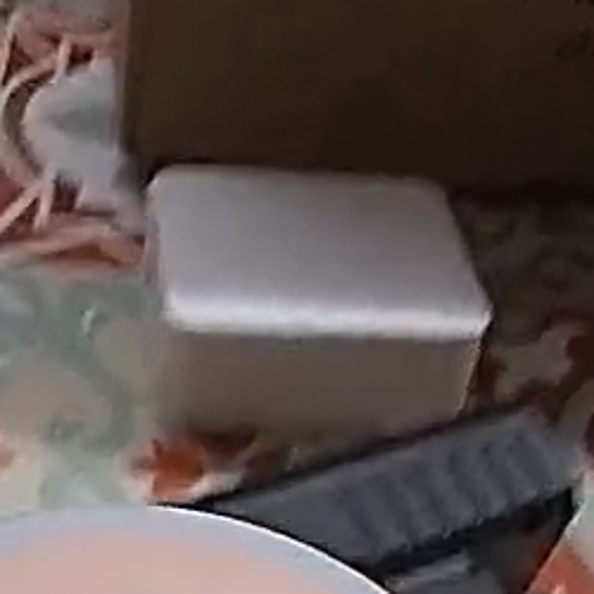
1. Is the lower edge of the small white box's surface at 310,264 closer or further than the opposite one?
closer
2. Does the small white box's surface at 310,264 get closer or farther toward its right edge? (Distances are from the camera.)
farther
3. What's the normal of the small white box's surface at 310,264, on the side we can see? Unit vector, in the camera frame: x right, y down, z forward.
x=0.15, y=-0.78, z=-0.61
